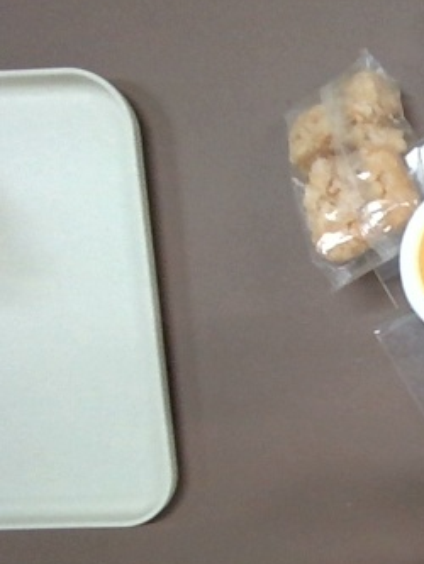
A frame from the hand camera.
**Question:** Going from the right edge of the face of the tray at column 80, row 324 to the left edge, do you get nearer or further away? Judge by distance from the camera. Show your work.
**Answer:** Normal (right, down, forward): x=-0.49, y=-0.03, z=-0.87
Result: further away

